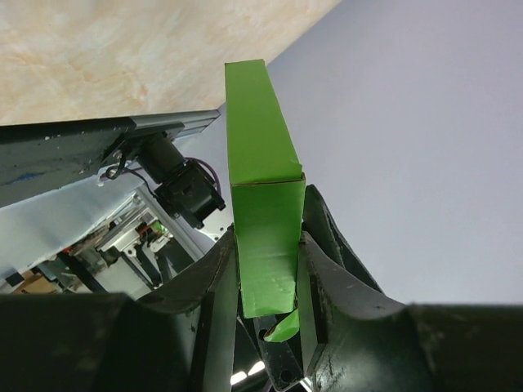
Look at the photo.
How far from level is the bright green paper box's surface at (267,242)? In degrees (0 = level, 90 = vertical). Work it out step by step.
Normal (right, down, forward): x=0.13, y=0.61, z=-0.78
Up: x=0.63, y=0.77, z=0.12
Result: 63°
